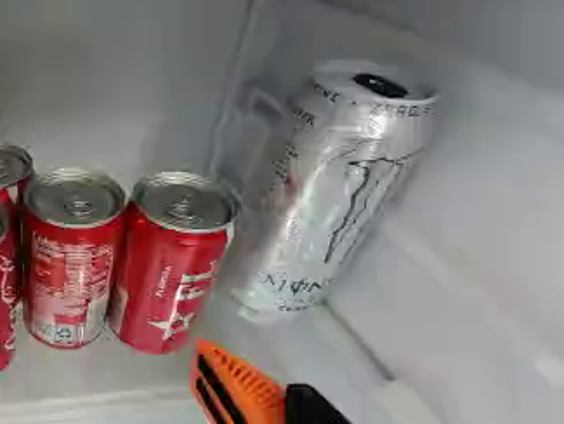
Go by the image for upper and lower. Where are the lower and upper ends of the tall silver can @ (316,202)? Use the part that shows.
(261,318) and (380,63)
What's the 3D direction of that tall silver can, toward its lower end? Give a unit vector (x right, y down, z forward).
[-0.29, 0.84, 0.45]
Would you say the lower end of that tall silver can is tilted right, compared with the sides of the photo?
no
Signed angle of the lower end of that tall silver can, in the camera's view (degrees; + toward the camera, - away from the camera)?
-27
